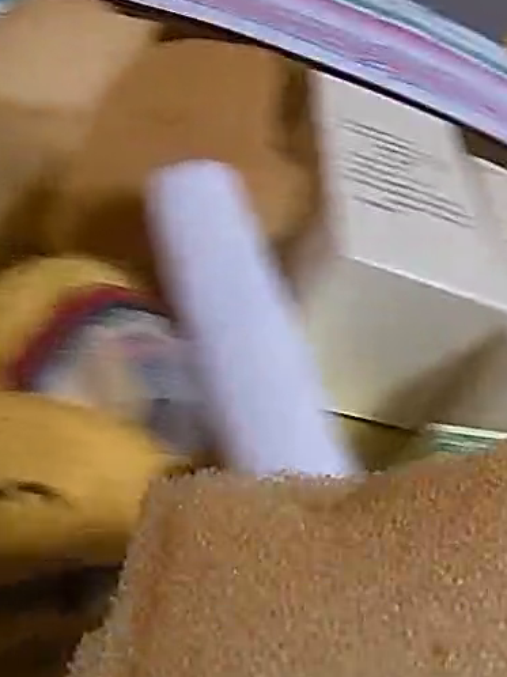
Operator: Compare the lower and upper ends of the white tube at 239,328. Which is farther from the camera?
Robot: upper
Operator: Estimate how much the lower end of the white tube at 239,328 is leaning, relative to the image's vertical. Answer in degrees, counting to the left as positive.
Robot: -19
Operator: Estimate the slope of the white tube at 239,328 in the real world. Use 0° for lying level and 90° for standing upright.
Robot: 3 degrees
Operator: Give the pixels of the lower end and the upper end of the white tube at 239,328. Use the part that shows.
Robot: 297,495 and 183,161
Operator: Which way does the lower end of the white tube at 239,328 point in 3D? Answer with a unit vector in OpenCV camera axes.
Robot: (0.28, 0.78, -0.55)
